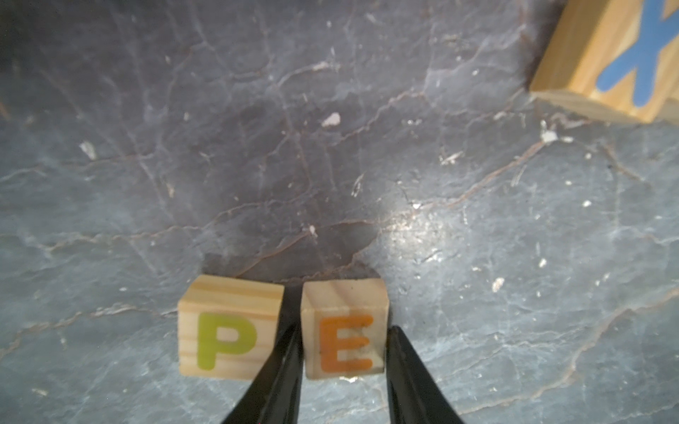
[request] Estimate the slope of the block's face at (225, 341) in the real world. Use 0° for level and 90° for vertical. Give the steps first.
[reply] Normal (right, down, forward): [0.05, 0.34, -0.94]
Up: [0.07, 0.36, -0.93]
Result: 1°.
